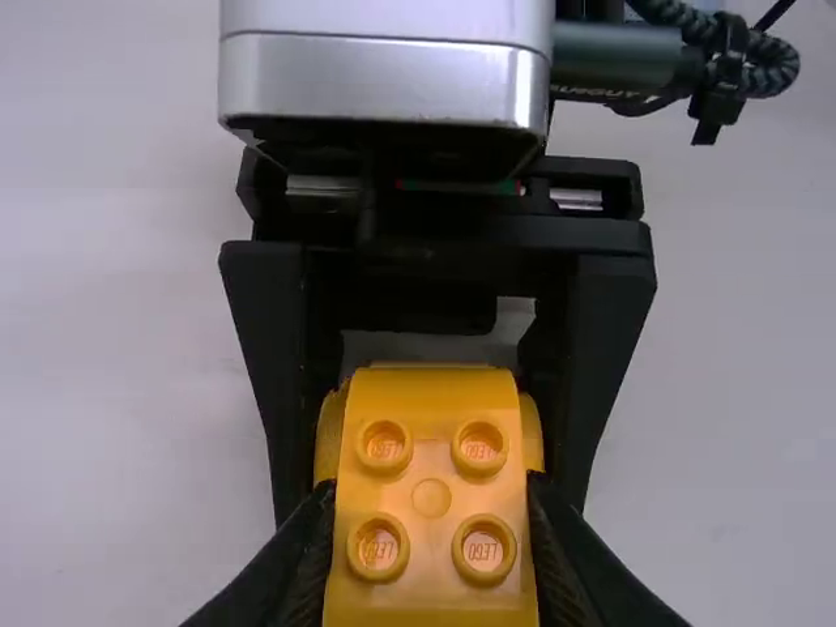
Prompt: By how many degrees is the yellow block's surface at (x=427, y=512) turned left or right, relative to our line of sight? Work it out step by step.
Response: Normal (right, down, forward): x=0.00, y=-0.48, z=-0.88
Result: Right by 1 degree

